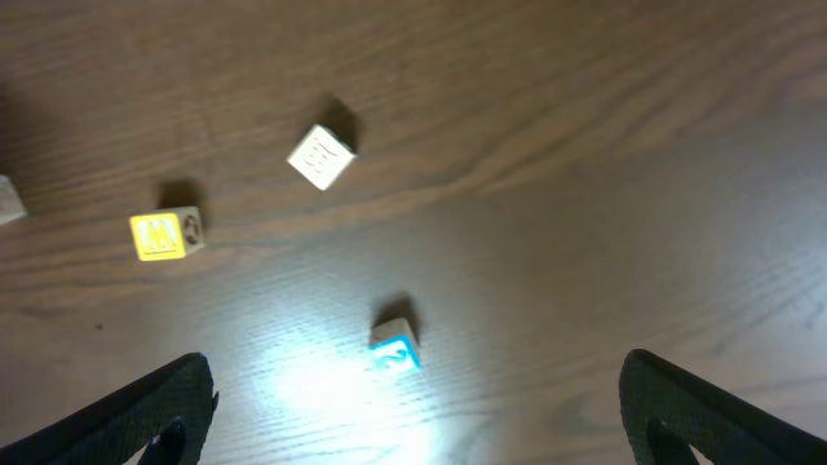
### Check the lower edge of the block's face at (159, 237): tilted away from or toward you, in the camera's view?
away from me

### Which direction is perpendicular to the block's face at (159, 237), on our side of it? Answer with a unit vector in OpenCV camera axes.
(0.02, 0.20, -0.98)

